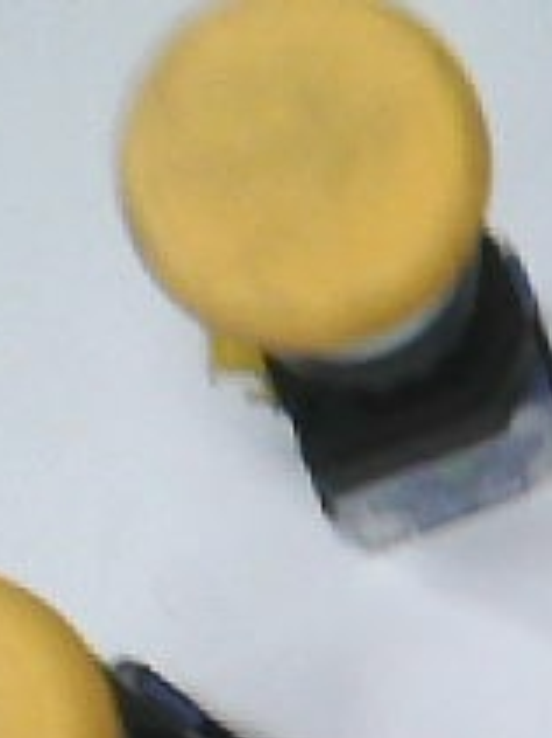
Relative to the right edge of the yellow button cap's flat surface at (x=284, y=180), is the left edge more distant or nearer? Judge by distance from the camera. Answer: more distant
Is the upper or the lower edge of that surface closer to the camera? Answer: the lower edge
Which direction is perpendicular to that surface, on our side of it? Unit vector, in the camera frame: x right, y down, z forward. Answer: x=-0.27, y=-0.31, z=-0.91
